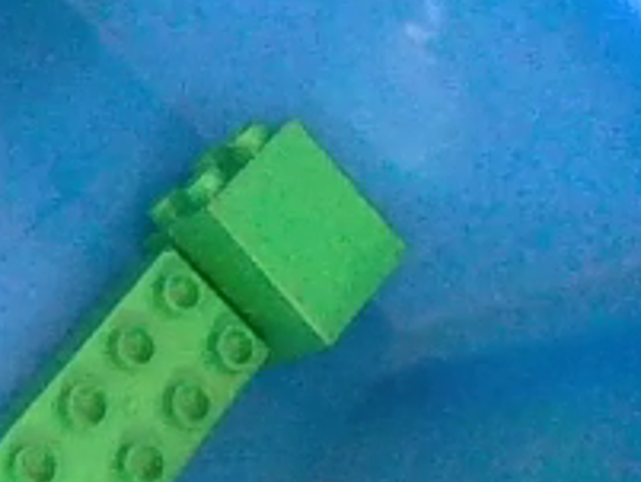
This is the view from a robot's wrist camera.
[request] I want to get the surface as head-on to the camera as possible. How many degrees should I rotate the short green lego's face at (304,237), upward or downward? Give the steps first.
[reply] Normal (right, down, forward): [0.54, -0.21, -0.81]
Result: Turn it down by 15 deg
